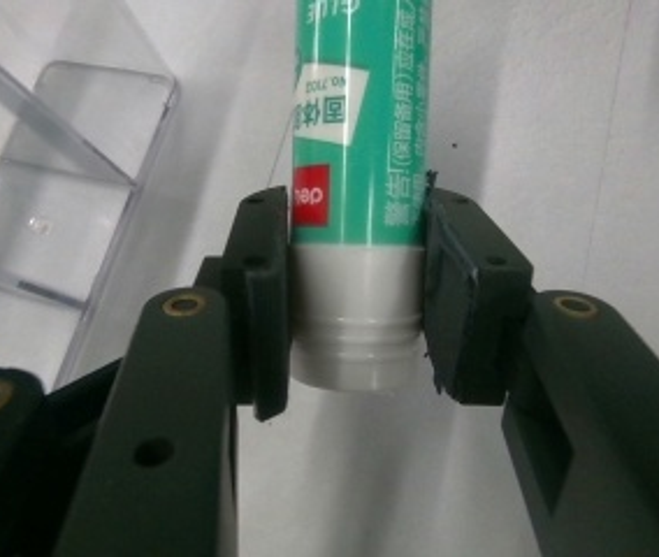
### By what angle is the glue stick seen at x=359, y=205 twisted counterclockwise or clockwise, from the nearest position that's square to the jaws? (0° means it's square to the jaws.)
2 degrees CW

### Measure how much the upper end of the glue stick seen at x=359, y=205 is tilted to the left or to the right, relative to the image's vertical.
2 degrees right

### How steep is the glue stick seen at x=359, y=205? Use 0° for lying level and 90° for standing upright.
22 degrees

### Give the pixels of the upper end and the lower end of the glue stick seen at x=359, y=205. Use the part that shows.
x=367, y=0 and x=352, y=390

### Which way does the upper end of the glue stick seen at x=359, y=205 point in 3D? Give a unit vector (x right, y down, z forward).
x=0.03, y=-0.99, z=-0.11

